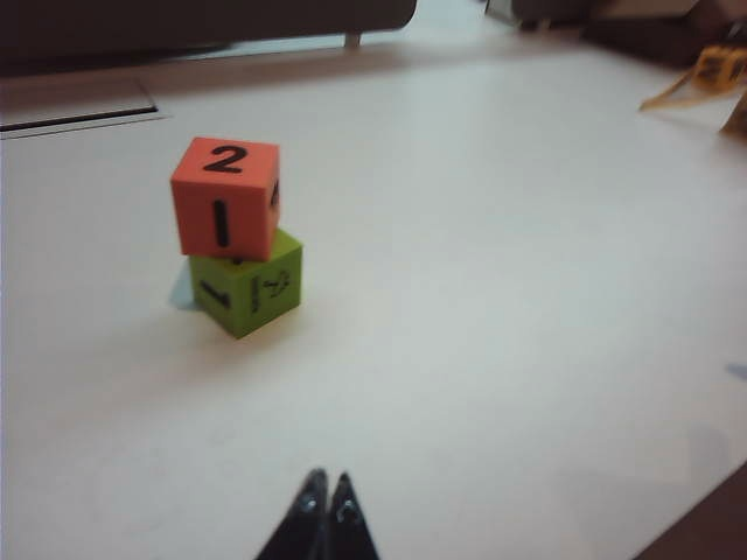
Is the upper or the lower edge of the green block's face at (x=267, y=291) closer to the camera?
Upper.

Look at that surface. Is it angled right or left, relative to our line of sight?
Right.

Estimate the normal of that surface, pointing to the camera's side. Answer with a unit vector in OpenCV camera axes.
[0.71, 0.49, -0.50]

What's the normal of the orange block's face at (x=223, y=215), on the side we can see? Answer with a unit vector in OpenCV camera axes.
[0.01, 0.65, -0.76]

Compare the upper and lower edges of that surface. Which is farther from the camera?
Lower.

